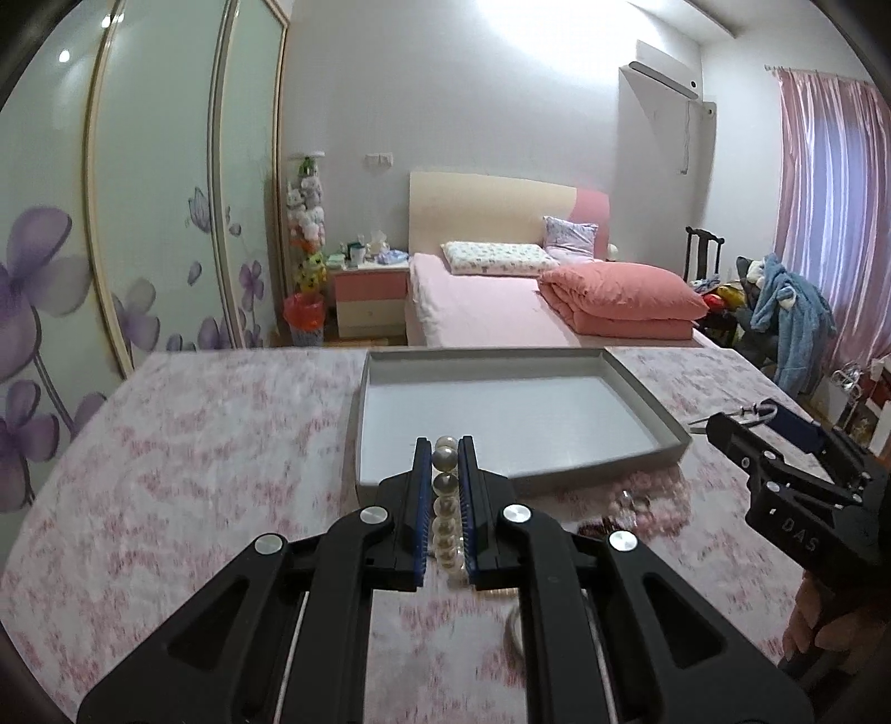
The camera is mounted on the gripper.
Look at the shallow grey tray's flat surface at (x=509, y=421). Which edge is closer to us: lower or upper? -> lower
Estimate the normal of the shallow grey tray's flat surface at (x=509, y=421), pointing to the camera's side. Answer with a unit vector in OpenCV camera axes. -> x=0.05, y=-0.86, z=-0.51
